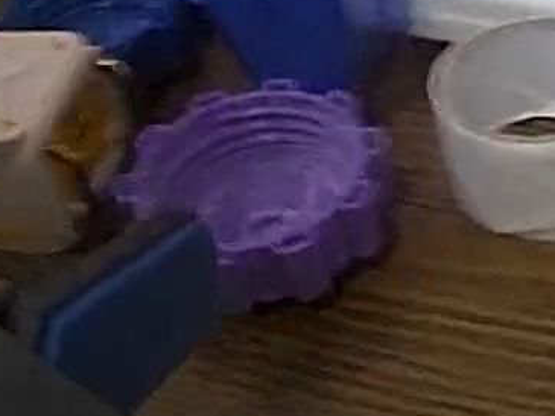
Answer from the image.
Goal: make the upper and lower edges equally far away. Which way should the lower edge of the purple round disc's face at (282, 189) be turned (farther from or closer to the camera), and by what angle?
turn it 47 deg farther from the camera
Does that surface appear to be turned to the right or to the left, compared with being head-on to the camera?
left
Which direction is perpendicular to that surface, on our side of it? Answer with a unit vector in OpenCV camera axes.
(-0.27, -0.69, -0.67)
